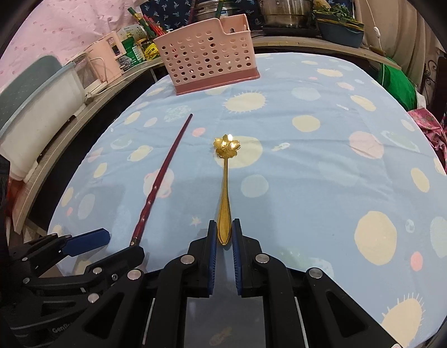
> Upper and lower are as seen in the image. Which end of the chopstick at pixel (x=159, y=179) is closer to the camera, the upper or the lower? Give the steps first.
Ends: lower (x=133, y=247); upper (x=191, y=114)
Axis, upper to lower (right, down, forward): x=-0.16, y=0.78, z=-0.61
Result: Lower.
